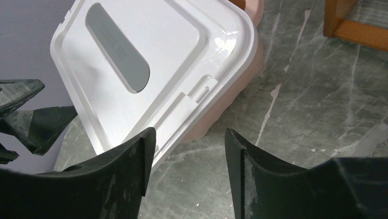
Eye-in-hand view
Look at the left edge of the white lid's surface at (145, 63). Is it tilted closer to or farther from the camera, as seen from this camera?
farther from the camera
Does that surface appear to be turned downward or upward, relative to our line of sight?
upward
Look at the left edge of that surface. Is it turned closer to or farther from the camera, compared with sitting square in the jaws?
farther from the camera
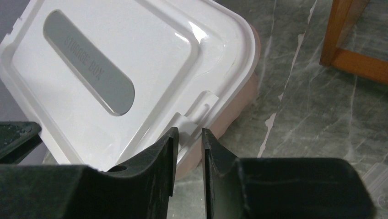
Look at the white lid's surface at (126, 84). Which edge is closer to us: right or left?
the right edge
